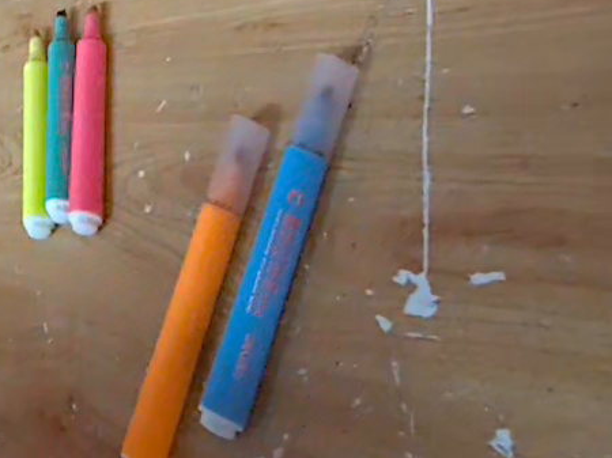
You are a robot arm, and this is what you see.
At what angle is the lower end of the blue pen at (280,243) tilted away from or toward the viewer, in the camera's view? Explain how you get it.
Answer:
Ends: lower (218,435); upper (339,58)
Axis, upper to lower (right, down, forward): x=-0.34, y=0.93, z=-0.15
Result: 8 degrees toward
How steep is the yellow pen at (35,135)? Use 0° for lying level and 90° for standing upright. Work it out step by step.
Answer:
Ends: lower (34,238); upper (36,36)
Axis, upper to lower (right, down, forward): x=0.12, y=0.88, z=-0.47
Up: x=-0.59, y=-0.33, z=-0.74
Result: 1 degree
